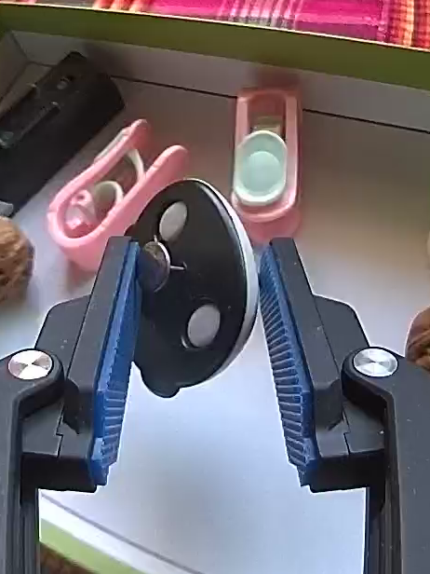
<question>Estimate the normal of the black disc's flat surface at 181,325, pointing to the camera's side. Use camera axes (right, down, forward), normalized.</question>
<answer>[-0.49, 0.17, -0.85]</answer>
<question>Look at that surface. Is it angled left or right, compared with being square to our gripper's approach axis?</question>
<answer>left</answer>
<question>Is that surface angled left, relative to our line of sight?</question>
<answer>yes</answer>
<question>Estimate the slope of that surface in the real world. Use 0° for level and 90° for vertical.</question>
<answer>36 deg</answer>
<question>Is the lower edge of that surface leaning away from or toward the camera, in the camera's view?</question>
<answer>away from the camera</answer>
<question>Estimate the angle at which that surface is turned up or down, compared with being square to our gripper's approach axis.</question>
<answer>up by 21 deg</answer>
